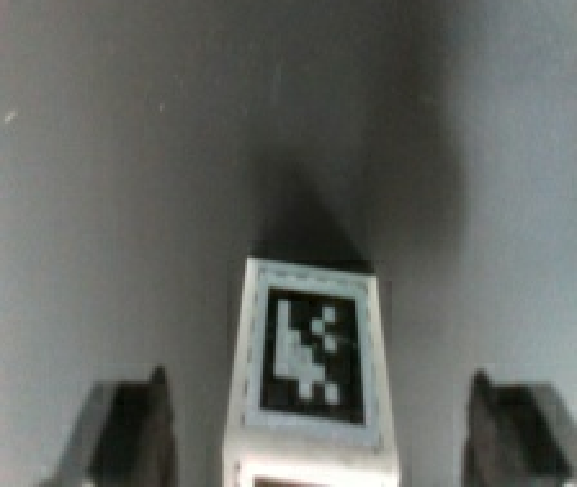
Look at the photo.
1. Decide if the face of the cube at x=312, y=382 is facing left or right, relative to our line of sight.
right
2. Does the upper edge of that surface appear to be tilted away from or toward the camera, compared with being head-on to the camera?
away from the camera
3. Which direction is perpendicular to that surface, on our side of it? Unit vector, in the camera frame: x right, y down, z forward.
[0.07, -0.79, -0.61]
